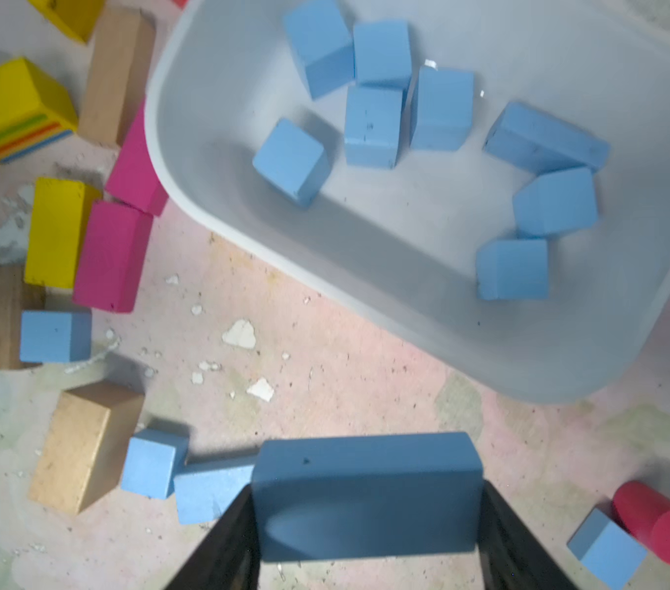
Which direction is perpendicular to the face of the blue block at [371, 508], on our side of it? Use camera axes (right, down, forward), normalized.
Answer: [-0.02, 0.14, -0.99]
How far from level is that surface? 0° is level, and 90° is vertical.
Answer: 11 degrees
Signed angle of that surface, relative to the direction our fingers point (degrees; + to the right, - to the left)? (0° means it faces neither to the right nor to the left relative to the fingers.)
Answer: 4
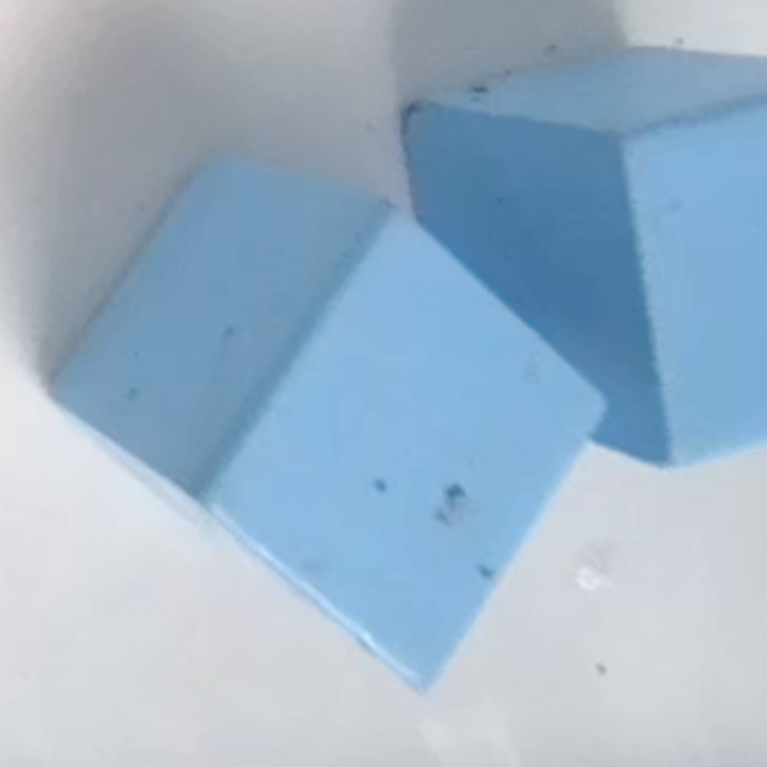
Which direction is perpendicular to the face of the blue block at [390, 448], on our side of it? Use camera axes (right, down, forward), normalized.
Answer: [0.55, 0.20, -0.81]
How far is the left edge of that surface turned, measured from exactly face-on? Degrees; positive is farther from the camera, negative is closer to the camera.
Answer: -35
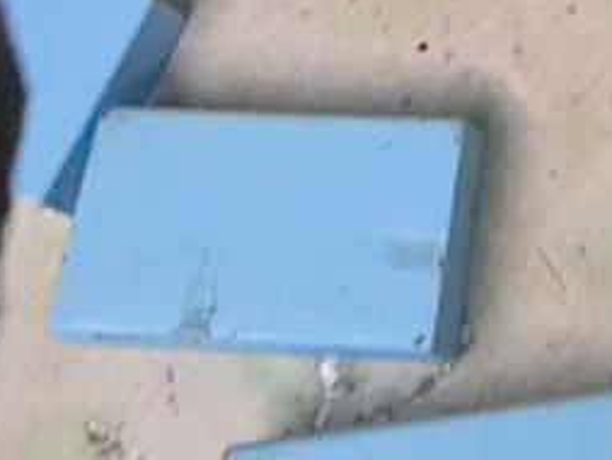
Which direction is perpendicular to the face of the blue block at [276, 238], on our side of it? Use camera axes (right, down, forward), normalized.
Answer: [-0.30, -0.15, -0.94]
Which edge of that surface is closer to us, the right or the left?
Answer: Right
